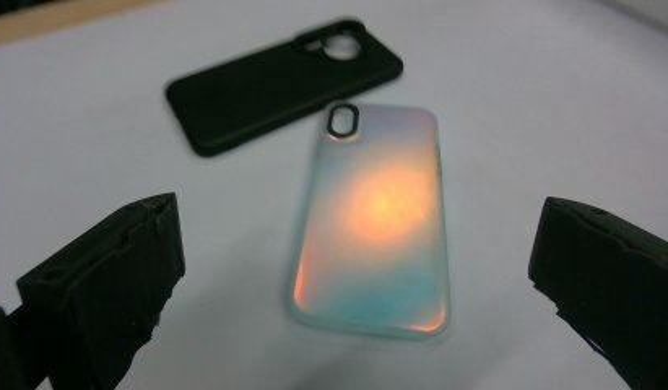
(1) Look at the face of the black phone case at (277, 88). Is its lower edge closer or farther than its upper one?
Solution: Closer.
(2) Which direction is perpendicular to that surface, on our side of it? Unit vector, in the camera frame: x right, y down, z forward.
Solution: (0.03, -0.54, -0.84)
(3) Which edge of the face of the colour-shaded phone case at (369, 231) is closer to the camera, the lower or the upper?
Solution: Lower.
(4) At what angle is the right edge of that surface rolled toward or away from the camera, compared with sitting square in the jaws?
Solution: 0°.
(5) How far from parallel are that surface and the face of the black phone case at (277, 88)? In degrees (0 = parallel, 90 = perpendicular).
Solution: 1°.
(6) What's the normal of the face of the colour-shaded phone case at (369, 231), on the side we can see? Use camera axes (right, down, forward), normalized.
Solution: (0.02, -0.55, -0.83)
